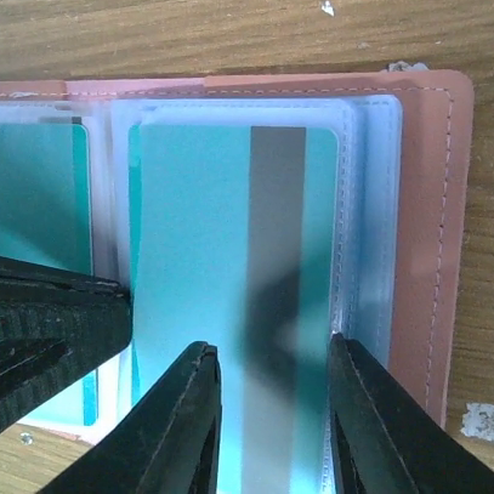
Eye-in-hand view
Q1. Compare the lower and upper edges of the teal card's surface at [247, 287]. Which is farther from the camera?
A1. the lower edge

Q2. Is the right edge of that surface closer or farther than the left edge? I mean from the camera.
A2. closer

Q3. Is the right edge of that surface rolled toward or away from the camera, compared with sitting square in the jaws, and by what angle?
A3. 22 degrees toward the camera

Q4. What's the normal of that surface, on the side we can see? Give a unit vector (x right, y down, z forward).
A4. x=-0.43, y=0.18, z=-0.89

